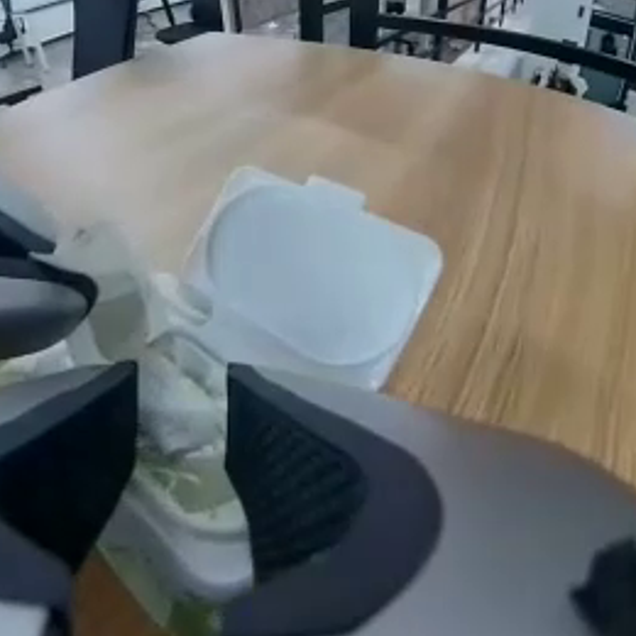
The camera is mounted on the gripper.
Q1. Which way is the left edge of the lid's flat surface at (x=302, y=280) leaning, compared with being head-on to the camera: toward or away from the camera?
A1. Away from the camera.

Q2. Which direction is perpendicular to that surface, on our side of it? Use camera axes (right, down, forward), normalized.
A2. x=-0.26, y=0.01, z=-0.97

